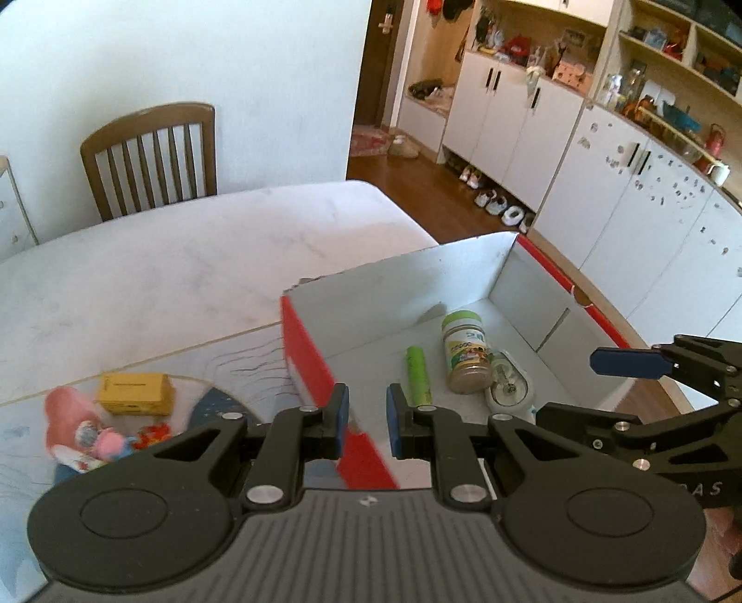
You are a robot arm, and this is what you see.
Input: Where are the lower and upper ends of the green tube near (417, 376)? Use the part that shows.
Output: (421, 406) and (414, 346)
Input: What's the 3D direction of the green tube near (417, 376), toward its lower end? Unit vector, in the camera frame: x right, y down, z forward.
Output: x=0.03, y=0.75, z=-0.66
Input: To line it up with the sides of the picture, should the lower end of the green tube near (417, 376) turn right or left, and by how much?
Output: Turn it left by 7 deg
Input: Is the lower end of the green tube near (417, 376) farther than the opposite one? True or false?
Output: False
